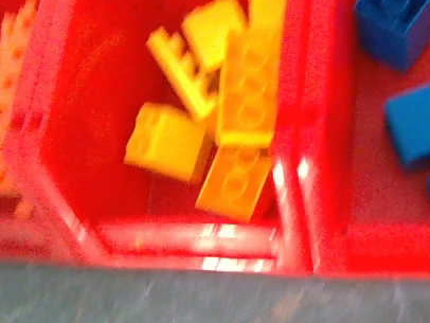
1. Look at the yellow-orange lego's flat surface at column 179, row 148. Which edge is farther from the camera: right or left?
the right edge
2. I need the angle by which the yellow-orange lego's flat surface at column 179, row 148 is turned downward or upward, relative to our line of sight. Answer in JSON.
{"direction": "up", "degrees": 4}
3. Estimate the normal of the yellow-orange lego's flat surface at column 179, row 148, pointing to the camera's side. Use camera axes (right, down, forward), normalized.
x=0.32, y=-0.04, z=-0.95
